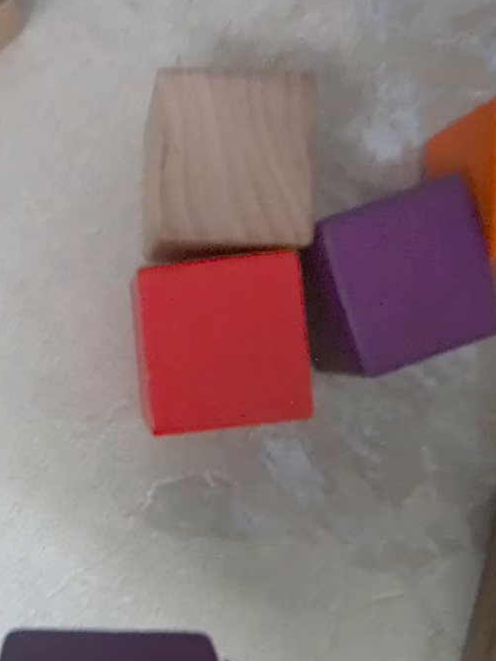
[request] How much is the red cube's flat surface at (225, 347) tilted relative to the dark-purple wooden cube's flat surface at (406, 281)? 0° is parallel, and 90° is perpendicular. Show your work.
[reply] Normal (right, down, forward): (0.19, 0.01, -0.98)
Other normal: (0.22, 0.01, -0.98)
Result: 2°
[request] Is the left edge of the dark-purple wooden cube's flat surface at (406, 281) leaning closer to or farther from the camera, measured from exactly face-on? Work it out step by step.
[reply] Normal (right, down, forward): (0.22, 0.01, -0.98)
Result: closer
